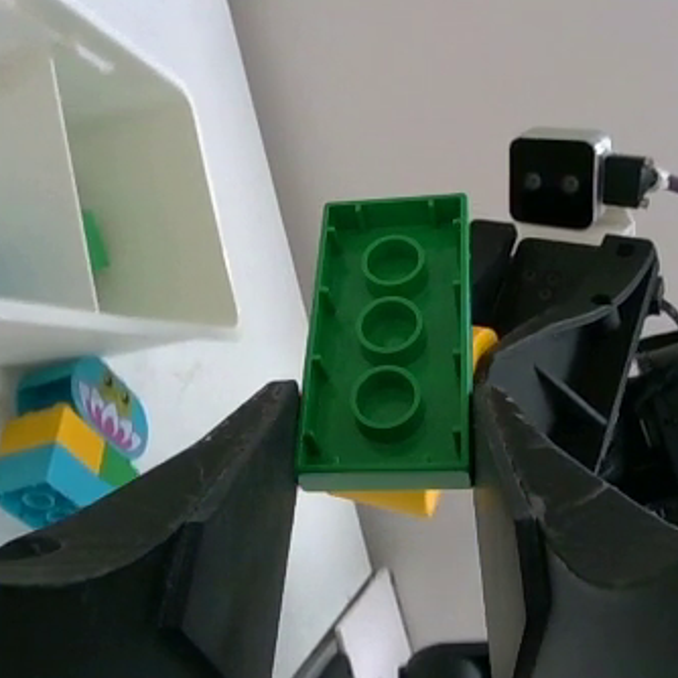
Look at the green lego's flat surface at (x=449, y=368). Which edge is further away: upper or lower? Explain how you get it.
Normal (right, down, forward): x=-0.18, y=-0.56, z=-0.81
Result: The upper edge.
